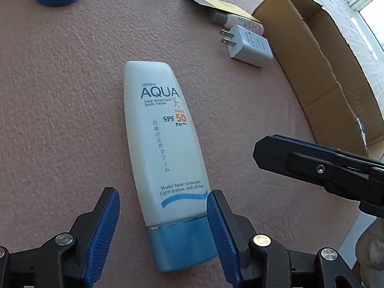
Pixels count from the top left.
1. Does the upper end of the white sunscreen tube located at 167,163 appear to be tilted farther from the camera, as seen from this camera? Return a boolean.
True
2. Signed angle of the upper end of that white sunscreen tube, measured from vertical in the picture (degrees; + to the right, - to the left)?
-11
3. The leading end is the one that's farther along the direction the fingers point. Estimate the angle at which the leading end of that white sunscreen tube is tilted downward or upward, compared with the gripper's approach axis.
56° upward.
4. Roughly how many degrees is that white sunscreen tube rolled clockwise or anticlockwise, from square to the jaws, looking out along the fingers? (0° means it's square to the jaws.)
13° anticlockwise.
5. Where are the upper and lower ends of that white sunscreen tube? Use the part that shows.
147,57 and 187,268
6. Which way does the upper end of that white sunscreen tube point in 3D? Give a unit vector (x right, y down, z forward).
x=-0.21, y=-0.95, z=0.24
